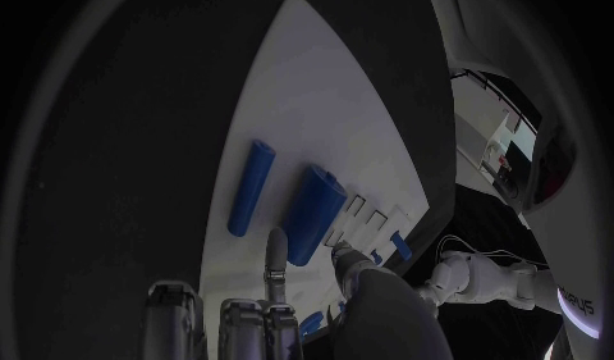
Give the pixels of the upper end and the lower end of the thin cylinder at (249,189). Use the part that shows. (265,143) and (235,235)
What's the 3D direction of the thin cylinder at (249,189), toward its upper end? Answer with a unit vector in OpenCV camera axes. [0.52, -0.81, -0.28]
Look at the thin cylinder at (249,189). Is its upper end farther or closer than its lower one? Closer
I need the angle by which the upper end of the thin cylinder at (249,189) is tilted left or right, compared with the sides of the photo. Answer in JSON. {"direction": "right", "degrees": 18}
